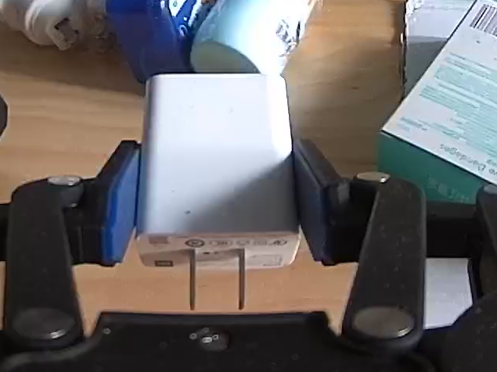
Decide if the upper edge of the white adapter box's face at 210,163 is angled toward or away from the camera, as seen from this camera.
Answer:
away from the camera
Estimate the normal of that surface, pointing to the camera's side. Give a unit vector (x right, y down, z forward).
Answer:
[0.04, -0.49, -0.87]
